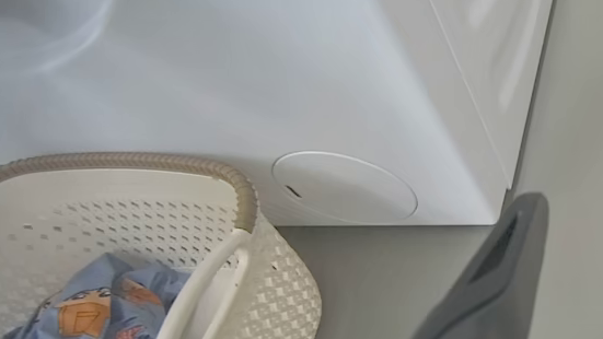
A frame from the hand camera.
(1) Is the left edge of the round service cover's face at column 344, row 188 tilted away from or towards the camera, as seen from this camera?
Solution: Away.
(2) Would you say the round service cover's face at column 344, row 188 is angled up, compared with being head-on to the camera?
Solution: No.
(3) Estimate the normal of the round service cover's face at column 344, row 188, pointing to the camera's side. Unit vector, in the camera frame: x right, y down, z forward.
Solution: (-0.34, 0.81, -0.48)
